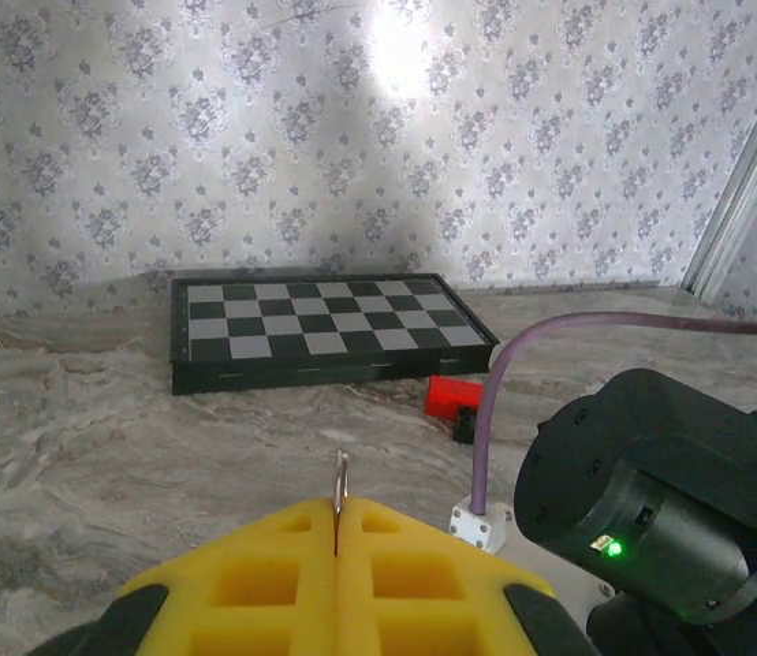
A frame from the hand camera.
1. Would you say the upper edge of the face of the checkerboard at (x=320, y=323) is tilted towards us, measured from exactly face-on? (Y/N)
N
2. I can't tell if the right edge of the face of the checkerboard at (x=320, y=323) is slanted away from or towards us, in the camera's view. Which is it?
Away
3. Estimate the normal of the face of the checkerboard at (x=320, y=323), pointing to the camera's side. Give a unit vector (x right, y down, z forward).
x=0.13, y=-0.85, z=-0.51
